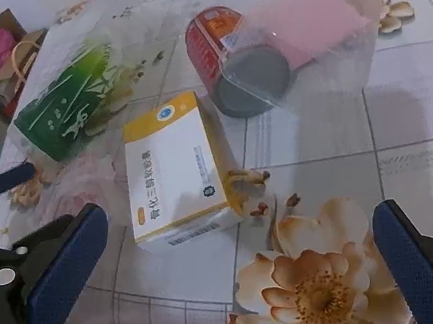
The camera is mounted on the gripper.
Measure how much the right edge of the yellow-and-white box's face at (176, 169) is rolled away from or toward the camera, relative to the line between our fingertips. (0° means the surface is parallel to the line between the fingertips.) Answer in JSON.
{"direction": "toward", "degrees": 20}
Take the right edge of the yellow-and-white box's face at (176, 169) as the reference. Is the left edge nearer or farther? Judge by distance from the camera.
Farther.
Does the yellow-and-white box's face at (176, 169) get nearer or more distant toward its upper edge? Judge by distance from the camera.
More distant.
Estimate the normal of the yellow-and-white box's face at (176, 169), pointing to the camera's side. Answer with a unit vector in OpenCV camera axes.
x=-0.39, y=-0.49, z=-0.78
